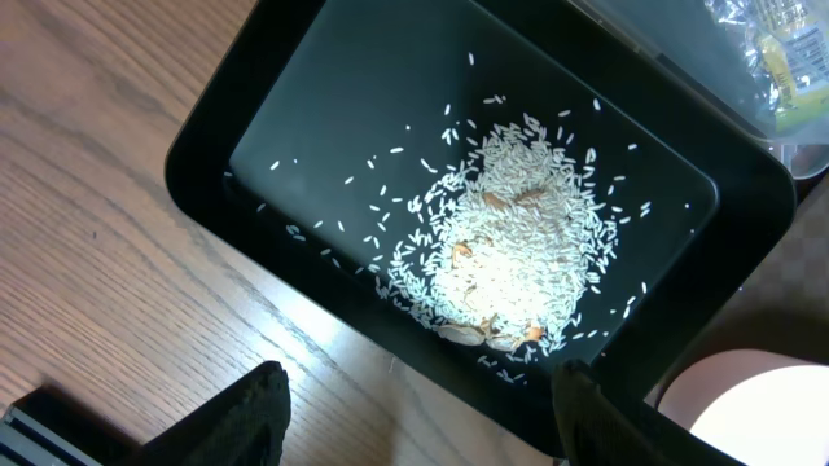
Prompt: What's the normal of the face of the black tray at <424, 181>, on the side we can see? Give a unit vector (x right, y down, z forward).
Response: x=-0.04, y=0.14, z=-0.99

